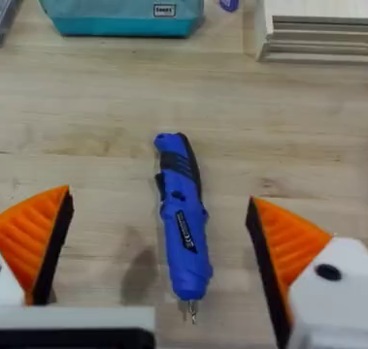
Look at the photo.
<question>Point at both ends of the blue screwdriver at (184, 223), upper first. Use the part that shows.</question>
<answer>(173, 131) and (196, 323)</answer>
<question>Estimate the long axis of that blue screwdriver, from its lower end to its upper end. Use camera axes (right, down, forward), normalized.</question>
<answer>(-0.12, -0.92, 0.38)</answer>
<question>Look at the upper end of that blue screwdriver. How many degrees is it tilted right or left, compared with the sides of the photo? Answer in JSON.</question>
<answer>{"direction": "left", "degrees": 7}</answer>
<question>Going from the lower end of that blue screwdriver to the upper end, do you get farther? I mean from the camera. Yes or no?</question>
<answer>Yes</answer>
